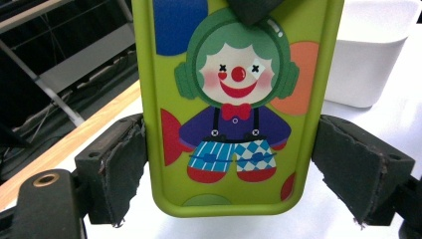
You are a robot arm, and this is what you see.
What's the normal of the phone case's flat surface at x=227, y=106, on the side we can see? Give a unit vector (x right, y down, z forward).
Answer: [0.02, 0.38, -0.93]
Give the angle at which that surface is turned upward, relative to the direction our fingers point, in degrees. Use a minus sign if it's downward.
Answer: -5
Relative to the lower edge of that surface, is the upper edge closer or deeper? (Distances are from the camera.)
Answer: Closer.
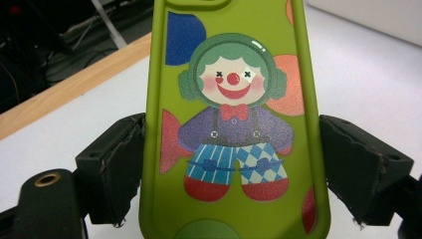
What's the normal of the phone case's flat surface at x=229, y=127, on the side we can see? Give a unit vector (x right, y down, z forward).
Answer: [0.01, -0.23, -0.97]
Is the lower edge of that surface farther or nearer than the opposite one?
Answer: Nearer.
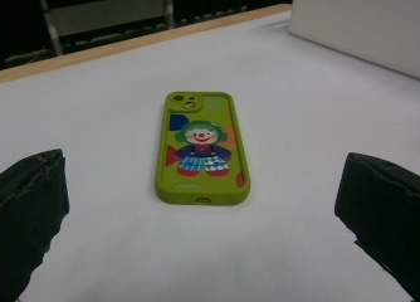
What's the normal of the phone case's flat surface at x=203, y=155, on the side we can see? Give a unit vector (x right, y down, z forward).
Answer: [0.07, -0.74, -0.67]
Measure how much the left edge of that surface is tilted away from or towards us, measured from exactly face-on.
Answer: Towards by 5 degrees.
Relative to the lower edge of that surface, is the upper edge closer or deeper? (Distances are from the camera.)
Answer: Deeper.
